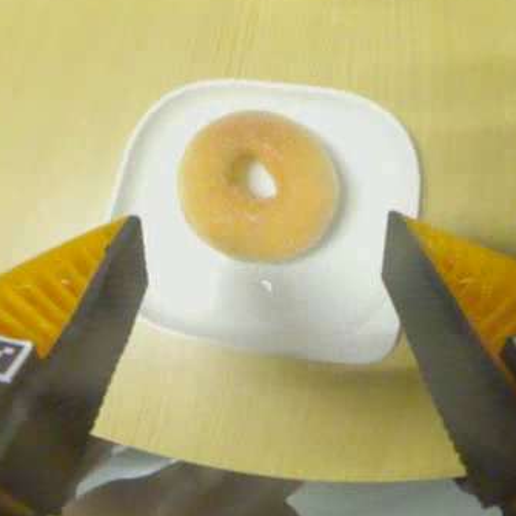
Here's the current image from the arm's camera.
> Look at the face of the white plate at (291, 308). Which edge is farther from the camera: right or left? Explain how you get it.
Normal (right, down, forward): (-0.23, 0.03, -0.97)
Result: The left edge
